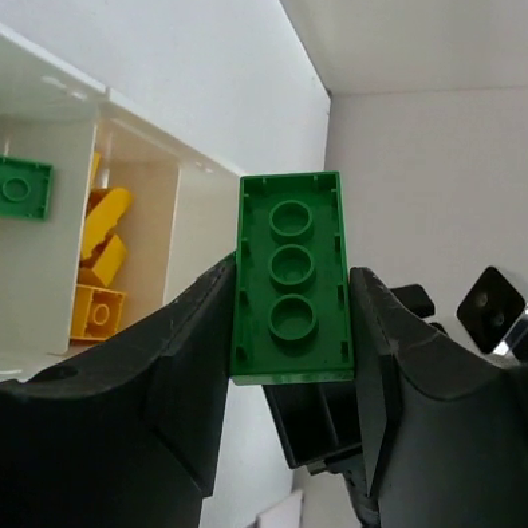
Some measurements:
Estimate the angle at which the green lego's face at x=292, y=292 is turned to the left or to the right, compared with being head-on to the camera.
To the left by 7 deg

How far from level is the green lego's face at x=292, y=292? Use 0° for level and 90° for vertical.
81 deg

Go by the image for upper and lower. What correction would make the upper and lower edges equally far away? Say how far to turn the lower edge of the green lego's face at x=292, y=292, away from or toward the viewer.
Turn it away from the viewer by 31 deg

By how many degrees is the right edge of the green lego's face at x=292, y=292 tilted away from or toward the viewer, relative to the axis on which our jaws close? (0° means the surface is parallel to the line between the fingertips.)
Toward the viewer by 3 deg

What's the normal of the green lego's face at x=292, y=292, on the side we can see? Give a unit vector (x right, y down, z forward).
[-0.14, -0.56, -0.81]

